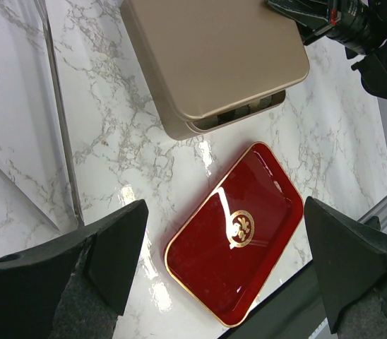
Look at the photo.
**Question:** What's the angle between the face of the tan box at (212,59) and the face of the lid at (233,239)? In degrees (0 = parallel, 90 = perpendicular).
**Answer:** 18°

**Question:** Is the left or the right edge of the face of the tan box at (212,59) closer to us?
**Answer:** the left edge

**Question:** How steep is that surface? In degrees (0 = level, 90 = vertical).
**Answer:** 18°

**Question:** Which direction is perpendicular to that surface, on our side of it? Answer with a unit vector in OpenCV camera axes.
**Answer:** [0.23, -0.02, -0.97]

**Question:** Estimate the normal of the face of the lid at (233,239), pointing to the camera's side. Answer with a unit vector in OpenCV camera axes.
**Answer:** [0.51, -0.06, -0.86]

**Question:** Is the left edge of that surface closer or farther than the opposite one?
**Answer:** closer

